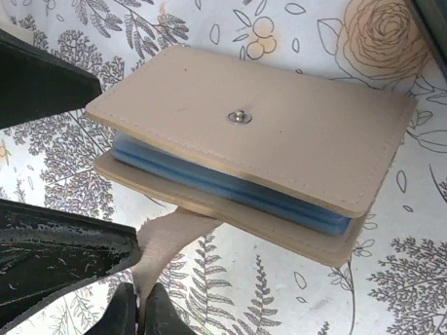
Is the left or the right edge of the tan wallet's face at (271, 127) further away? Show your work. Normal (right, down, forward): x=0.08, y=-0.78, z=-0.62
Result: right
